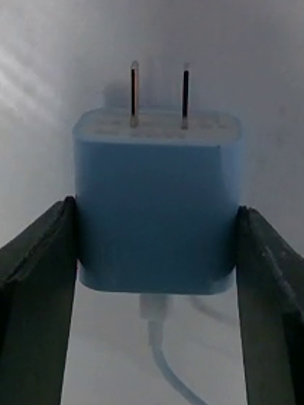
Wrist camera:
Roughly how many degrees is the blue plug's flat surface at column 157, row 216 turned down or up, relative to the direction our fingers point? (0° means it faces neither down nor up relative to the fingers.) Up by 29 deg
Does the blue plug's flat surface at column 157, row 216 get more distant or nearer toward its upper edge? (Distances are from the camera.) Nearer
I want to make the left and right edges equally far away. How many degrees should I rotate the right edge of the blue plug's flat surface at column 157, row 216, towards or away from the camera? Turn it away from the camera by 2 deg
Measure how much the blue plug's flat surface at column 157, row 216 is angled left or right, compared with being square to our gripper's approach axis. Right by 1 deg
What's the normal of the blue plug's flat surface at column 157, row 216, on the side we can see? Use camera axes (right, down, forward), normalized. [-0.05, 0.45, -0.89]
